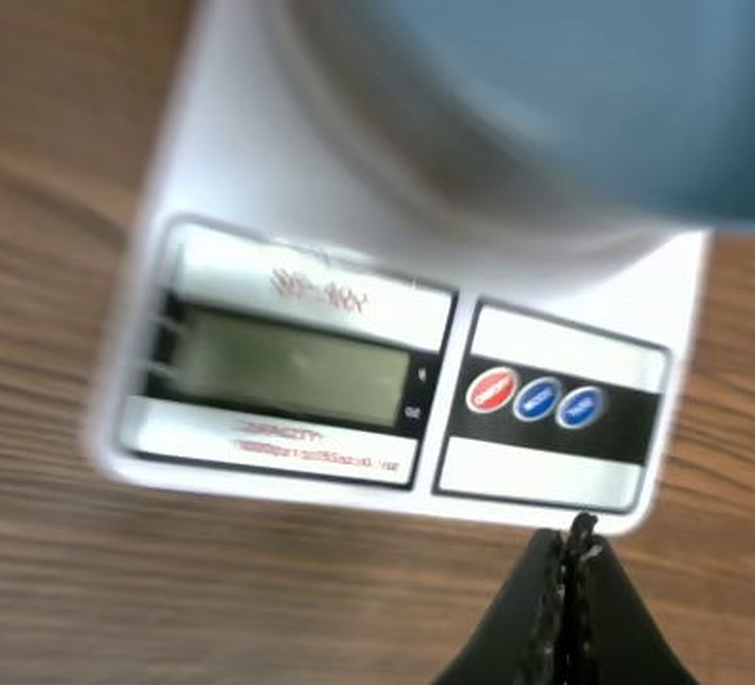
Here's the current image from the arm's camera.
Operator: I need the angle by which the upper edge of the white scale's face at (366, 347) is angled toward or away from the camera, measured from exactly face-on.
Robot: toward by 4 deg
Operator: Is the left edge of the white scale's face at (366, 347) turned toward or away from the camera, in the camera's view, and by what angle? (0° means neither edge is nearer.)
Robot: toward by 7 deg
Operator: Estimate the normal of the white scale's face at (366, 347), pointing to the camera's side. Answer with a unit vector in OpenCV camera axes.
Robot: (0.14, 0.06, -0.99)
